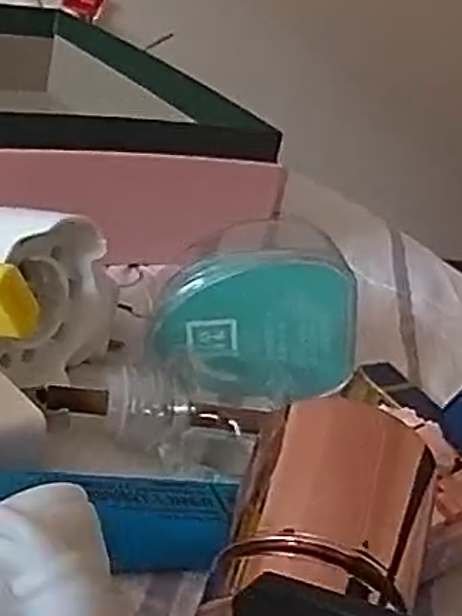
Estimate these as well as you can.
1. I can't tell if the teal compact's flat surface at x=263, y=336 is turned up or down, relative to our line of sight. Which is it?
down
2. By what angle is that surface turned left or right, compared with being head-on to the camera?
13° right
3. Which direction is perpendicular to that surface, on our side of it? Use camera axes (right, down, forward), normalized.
(0.18, 0.34, -0.92)
